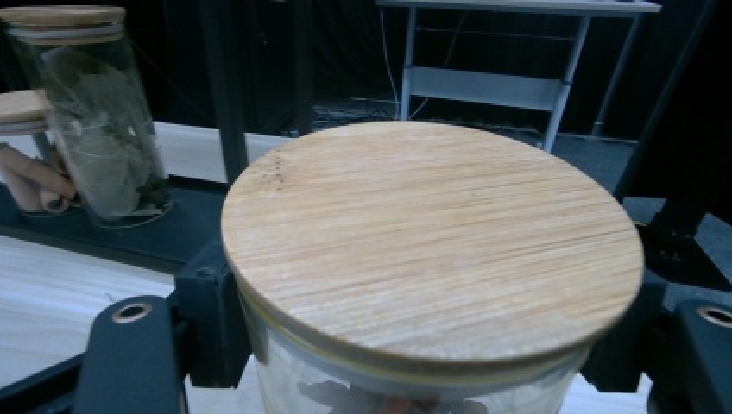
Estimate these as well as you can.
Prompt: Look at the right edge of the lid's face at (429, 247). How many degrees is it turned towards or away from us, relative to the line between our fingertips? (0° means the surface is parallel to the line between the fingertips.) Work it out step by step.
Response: Normal (right, down, forward): [0.04, -0.80, -0.60]
Line between the fingertips: [1.00, 0.01, 0.01]
Result: 2° away.

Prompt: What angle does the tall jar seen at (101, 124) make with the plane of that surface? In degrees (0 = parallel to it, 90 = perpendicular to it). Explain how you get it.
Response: Ends: lower (132, 225); upper (64, 5)
Axis, upper to lower (right, down, forward): [-0.07, 0.85, 0.52]
Other normal: [0.04, -0.80, -0.60]
Result: 85°.

